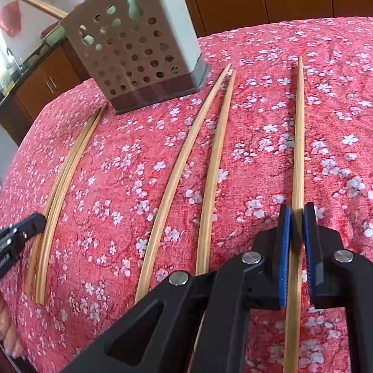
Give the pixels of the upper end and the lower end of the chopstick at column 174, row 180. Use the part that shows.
column 229, row 63 and column 140, row 304
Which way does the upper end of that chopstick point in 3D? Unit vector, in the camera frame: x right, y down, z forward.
(0.32, -0.86, 0.40)
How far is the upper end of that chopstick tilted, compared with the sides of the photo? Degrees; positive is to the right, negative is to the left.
20
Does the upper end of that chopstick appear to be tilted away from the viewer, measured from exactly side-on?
Yes
